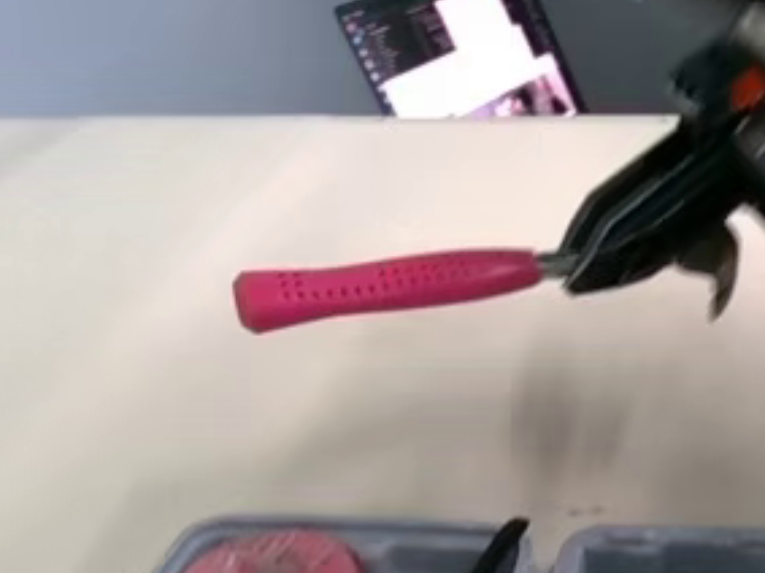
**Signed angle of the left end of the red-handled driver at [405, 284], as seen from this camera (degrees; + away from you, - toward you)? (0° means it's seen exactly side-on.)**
4

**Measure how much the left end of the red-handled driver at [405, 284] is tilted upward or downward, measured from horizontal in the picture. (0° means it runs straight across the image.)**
Down by 7°

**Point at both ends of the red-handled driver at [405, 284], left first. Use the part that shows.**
[236, 304] and [564, 265]

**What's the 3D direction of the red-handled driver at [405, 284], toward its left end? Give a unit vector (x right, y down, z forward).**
(-0.98, 0.15, 0.09)

